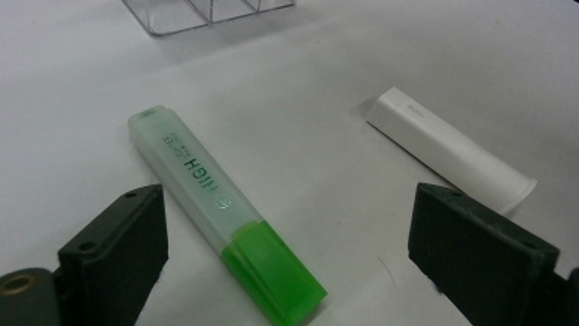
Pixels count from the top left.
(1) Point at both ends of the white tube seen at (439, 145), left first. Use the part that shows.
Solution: (369, 96) and (523, 203)
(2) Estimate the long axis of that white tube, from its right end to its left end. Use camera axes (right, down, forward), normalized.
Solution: (-0.71, -0.62, 0.33)
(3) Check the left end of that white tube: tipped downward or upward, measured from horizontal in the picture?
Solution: Upward.
